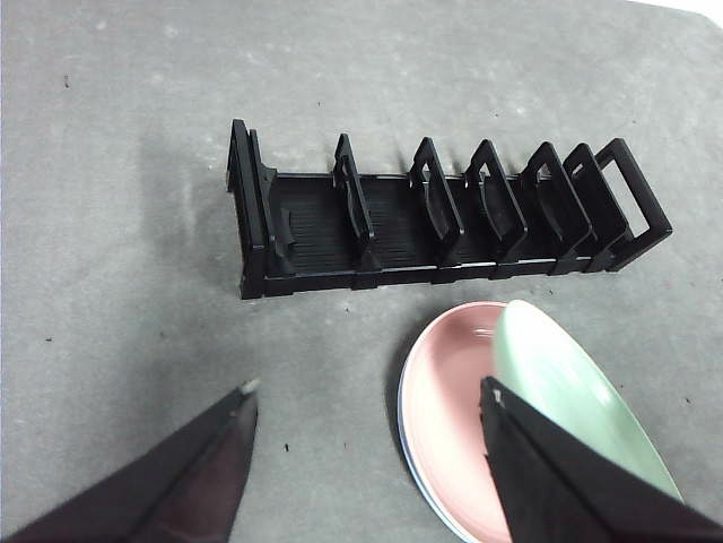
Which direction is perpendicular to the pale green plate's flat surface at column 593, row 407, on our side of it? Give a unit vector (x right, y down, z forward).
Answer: (0.27, -0.49, -0.83)
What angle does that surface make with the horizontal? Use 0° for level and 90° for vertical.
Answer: 0°
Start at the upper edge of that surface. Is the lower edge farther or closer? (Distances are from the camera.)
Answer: Closer
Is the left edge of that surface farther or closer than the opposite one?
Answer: Closer
